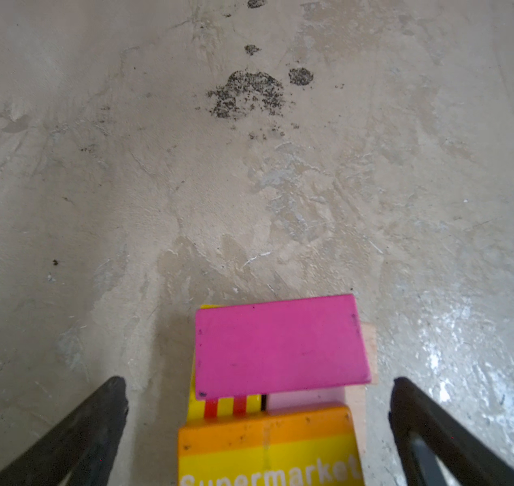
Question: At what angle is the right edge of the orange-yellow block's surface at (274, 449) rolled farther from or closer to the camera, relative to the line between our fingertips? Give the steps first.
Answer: Normal (right, down, forward): (-0.04, -0.34, -0.94)
Line between the fingertips: (1.00, 0.00, 0.01)
Result: 3 degrees closer

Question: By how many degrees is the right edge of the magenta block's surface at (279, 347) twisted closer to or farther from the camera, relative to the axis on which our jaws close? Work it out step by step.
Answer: Normal (right, down, forward): (-0.04, -0.31, -0.95)
Line between the fingertips: (1.00, 0.00, 0.01)
Result: 3 degrees closer

